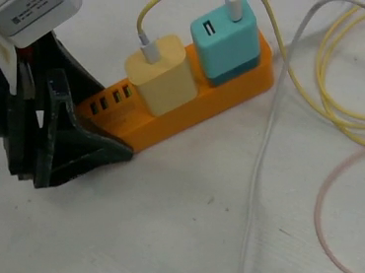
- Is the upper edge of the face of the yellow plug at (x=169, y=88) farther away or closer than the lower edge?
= Closer
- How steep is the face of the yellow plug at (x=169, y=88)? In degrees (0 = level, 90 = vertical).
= 83°
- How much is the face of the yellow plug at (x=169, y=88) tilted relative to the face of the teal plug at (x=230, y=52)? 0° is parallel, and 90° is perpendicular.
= 4°
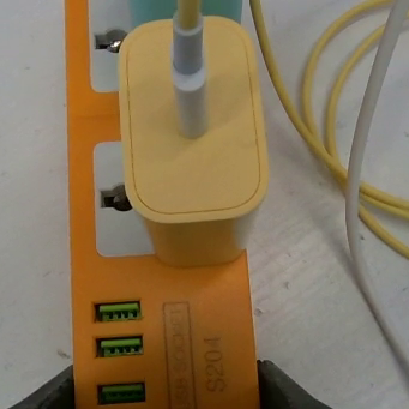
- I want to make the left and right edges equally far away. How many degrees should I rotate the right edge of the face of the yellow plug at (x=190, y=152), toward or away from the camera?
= Turn it 5° away from the camera
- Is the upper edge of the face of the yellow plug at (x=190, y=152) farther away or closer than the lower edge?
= Farther away
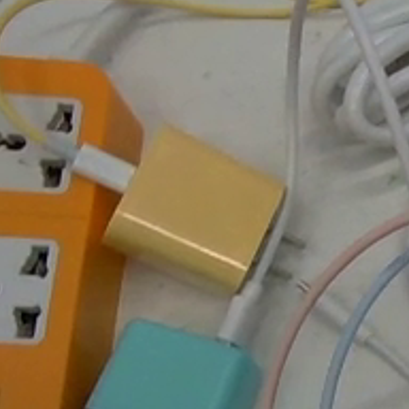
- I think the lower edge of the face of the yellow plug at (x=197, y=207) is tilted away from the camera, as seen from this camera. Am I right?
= No
